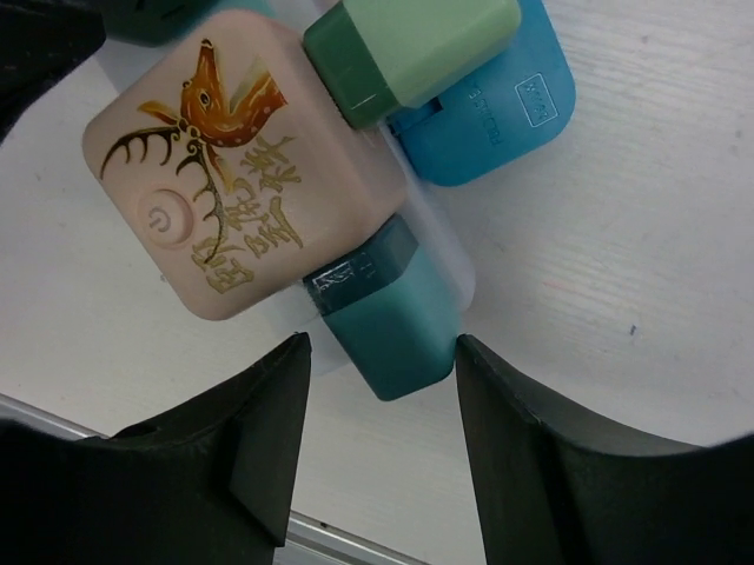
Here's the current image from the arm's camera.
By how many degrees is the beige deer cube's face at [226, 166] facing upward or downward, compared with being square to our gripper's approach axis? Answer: Up by 32 degrees.
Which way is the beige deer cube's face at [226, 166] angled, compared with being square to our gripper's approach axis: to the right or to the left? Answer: Left.
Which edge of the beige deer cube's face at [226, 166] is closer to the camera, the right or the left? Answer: Right.
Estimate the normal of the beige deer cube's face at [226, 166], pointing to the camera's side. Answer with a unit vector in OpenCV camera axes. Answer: x=-0.20, y=0.29, z=-0.94
